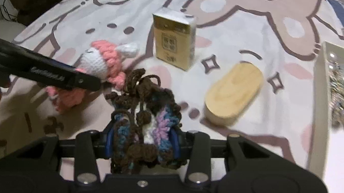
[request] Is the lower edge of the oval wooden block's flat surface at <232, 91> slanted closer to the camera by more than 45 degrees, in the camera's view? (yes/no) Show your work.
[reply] Normal (right, down, forward): (-0.09, -0.55, -0.83)
Result: no
